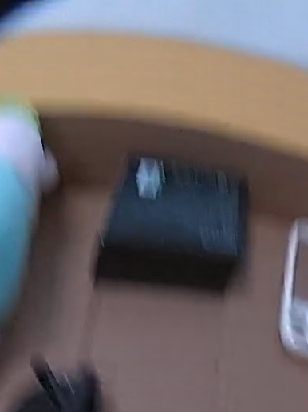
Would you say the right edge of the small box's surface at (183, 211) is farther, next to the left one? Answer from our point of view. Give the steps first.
Normal (right, down, forward): [0.19, -0.76, -0.62]
Result: yes
